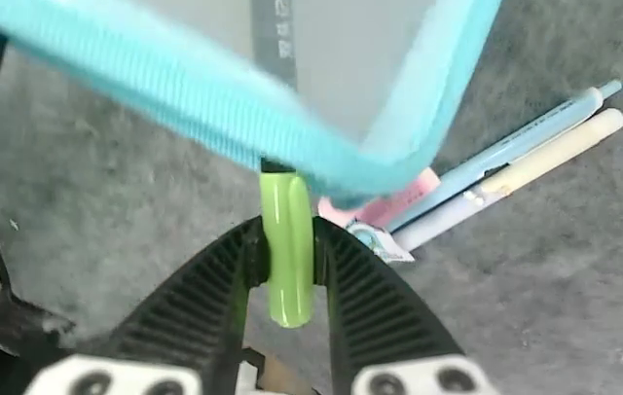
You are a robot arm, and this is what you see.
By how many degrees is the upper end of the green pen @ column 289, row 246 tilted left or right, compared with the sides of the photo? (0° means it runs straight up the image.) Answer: left by 3°
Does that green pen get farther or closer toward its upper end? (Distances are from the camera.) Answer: closer
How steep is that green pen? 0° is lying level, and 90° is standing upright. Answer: 13°
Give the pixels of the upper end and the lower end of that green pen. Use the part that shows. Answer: column 285, row 170 and column 292, row 328
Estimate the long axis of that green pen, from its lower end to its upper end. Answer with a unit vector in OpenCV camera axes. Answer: [-0.04, -0.97, -0.24]
